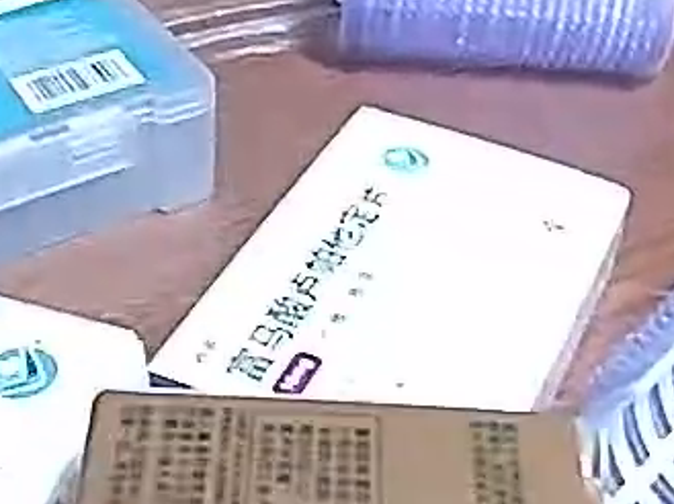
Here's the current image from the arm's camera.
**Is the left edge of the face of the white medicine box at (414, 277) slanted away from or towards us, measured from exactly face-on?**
Towards us

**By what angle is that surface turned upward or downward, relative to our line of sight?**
Upward by 49°

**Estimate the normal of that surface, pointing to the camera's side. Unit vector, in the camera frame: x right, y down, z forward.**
(0.08, -0.76, -0.65)

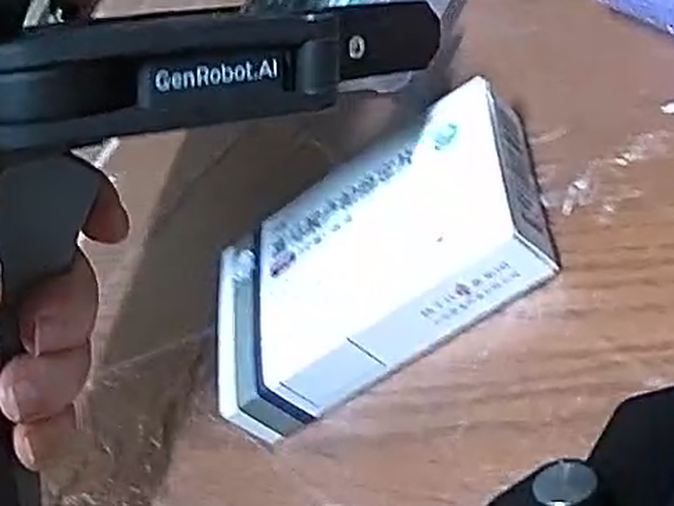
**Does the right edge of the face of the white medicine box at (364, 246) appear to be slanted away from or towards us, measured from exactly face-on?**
Towards us

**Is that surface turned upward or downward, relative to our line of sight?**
Upward

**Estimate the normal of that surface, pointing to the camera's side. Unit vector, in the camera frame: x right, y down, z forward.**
(-0.67, -0.47, -0.58)

